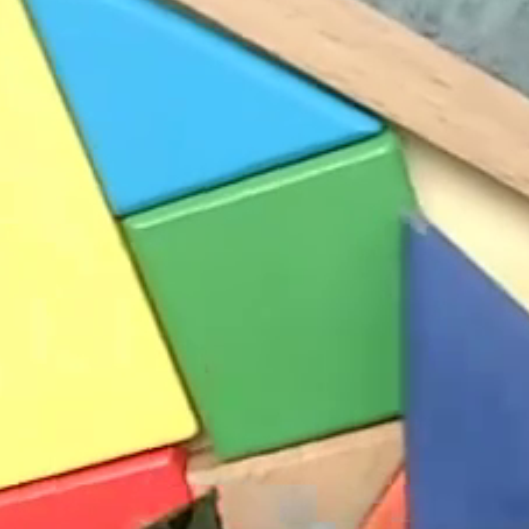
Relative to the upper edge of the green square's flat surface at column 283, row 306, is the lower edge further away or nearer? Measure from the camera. Further away.
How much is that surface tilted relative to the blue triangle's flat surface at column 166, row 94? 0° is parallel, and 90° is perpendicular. 2 degrees.
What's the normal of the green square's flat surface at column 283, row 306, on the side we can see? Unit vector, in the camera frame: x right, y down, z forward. (0.00, 0.30, -0.95)
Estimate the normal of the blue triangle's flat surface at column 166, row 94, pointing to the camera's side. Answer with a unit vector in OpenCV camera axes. (-0.02, 0.27, -0.96)
